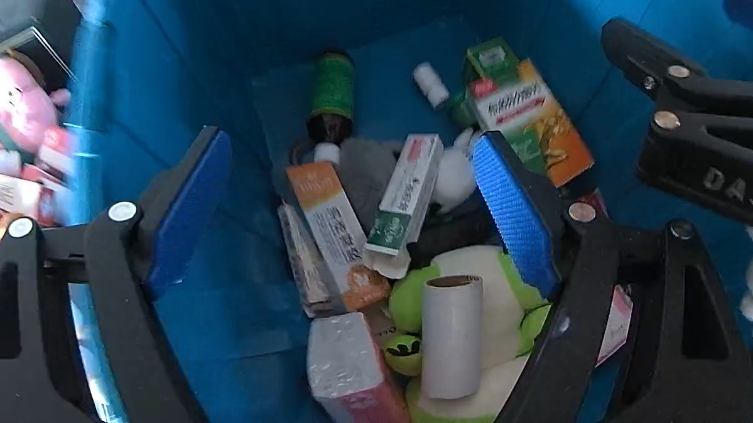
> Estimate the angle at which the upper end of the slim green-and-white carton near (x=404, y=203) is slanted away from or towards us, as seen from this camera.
Away by 25°
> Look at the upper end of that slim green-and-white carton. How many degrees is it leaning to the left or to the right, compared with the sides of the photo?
Right by 19°
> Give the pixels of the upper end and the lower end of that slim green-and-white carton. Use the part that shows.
(x=427, y=131) and (x=378, y=274)
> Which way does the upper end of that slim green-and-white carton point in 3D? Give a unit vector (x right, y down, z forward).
x=0.32, y=-0.87, z=0.37
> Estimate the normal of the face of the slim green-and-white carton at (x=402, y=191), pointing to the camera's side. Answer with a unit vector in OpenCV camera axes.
x=-0.22, y=-0.47, z=-0.85
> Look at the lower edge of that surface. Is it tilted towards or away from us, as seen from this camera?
Towards
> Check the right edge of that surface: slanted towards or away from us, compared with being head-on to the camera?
Towards
